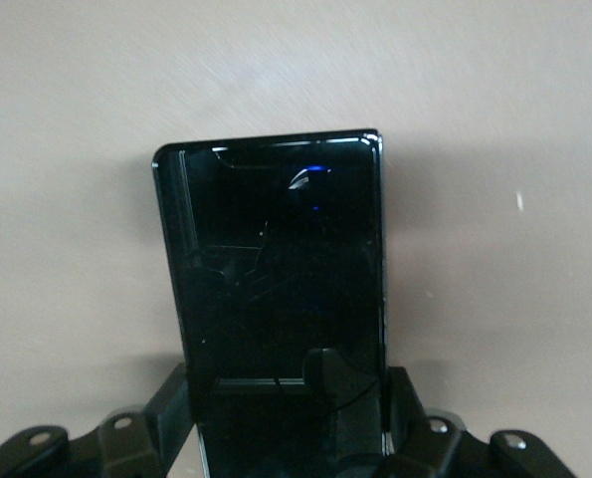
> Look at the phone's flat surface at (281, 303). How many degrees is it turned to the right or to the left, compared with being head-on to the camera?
8 degrees left.
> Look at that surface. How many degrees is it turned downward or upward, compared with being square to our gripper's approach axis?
8 degrees down.
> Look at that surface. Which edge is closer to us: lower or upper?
Upper.
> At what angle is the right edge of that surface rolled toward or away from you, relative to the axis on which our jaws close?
3 degrees toward.
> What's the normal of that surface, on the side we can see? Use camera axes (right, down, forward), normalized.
(-0.10, 0.26, -0.96)
